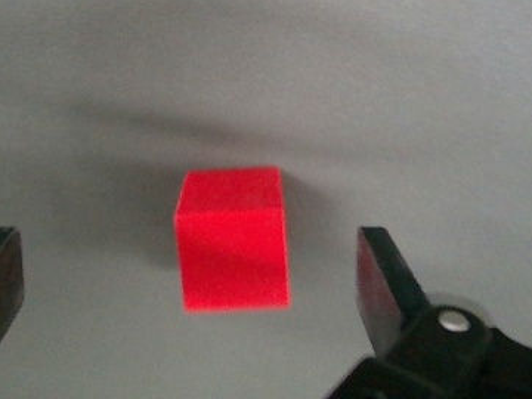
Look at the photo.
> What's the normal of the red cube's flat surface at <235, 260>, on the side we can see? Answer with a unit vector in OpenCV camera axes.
x=0.04, y=0.41, z=-0.91
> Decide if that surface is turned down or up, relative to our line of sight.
Down
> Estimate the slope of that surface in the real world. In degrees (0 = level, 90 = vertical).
1 degree
